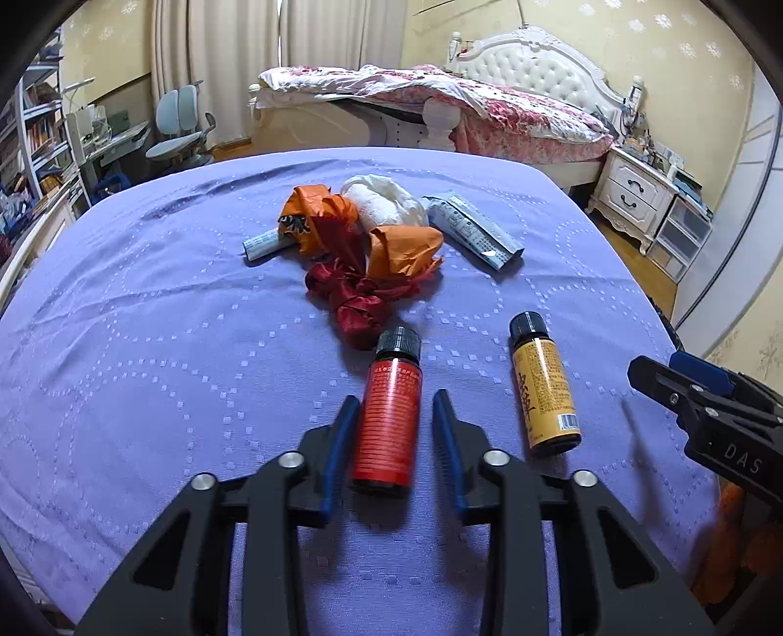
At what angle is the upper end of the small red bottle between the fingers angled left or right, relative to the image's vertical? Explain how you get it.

Ends: upper (402, 326); lower (380, 494)
Result: 8 deg right

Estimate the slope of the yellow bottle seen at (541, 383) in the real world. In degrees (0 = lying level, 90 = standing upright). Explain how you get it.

Ends: upper (520, 313); lower (557, 454)
Axis, lower to upper (right, down, forward): [0.03, -0.73, 0.68]
Up: [0.05, -0.64, -0.76]
Result: 3 deg

